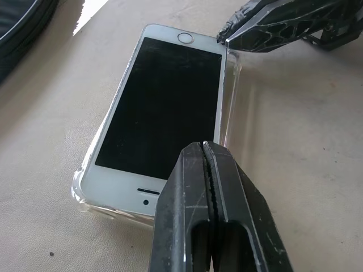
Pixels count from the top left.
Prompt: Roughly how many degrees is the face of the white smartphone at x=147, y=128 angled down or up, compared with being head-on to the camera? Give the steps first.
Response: Normal (right, down, forward): [0.13, -0.49, -0.87]
Result: 31 deg up

